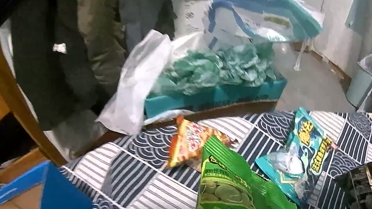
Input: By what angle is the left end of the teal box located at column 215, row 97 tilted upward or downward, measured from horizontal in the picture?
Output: 7° down
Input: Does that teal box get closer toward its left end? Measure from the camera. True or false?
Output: true
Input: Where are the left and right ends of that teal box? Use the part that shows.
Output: column 145, row 111 and column 287, row 92
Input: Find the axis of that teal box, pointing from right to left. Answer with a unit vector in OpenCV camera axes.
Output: [-0.96, 0.18, -0.21]
